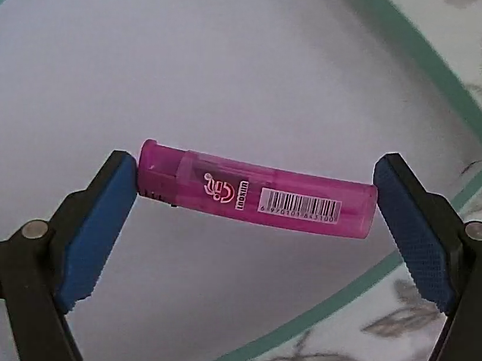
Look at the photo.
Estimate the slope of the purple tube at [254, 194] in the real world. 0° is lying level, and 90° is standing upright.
5 degrees.
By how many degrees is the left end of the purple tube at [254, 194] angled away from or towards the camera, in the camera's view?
Away by 1 degree.
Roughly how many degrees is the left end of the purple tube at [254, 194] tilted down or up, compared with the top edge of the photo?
Up by 12 degrees.
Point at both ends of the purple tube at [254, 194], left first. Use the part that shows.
[137, 164] and [374, 215]
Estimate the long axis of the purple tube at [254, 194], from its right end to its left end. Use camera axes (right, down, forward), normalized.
x=-0.97, y=-0.22, z=0.06
